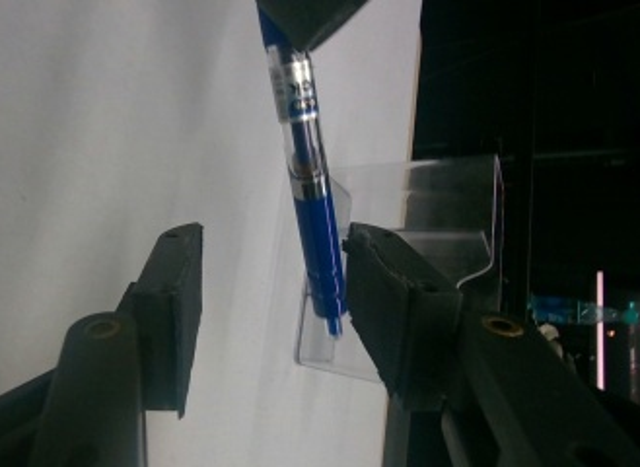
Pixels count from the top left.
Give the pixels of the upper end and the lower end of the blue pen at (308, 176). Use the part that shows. (279, 5) and (334, 336)
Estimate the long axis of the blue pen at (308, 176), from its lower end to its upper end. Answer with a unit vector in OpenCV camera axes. x=-0.15, y=-0.91, z=-0.38
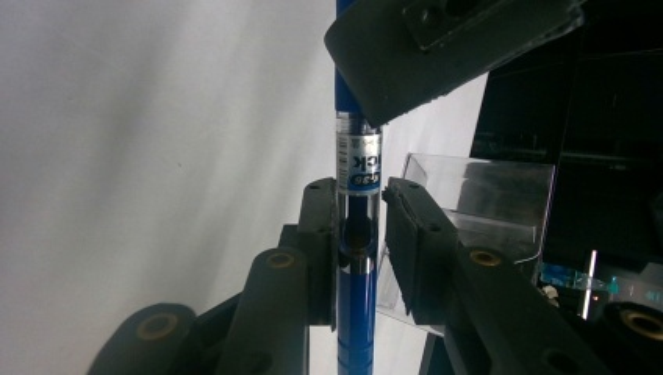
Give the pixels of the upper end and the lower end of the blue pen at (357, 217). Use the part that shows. (356, 72) and (357, 374)
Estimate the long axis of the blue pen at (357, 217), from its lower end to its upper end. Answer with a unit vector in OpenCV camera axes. x=-0.03, y=-0.95, z=-0.30
